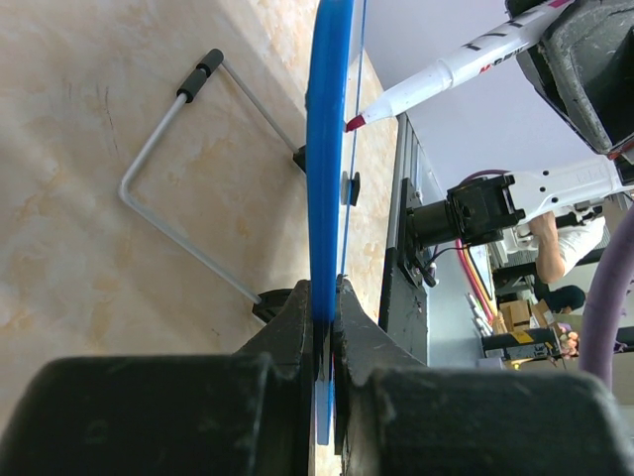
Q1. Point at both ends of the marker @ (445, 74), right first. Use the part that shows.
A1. (575, 3) and (344, 128)

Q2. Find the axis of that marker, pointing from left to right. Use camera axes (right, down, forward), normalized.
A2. x=0.88, y=-0.46, z=-0.10

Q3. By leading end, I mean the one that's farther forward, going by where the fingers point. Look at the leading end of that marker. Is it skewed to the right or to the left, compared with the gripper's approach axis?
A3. To the right

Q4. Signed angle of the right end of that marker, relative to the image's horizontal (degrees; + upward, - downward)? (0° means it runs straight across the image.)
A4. 28

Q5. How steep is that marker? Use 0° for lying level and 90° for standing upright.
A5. 65°

